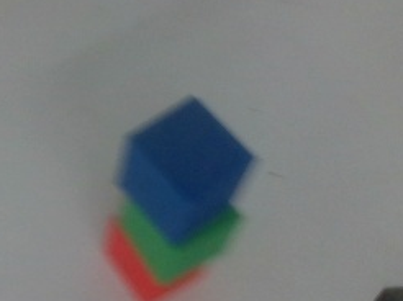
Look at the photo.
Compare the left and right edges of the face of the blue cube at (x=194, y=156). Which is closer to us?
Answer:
the left edge
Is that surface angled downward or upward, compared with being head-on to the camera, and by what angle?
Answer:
upward by 29 degrees
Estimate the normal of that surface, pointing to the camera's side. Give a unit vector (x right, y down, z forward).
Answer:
(0.15, -0.48, -0.86)
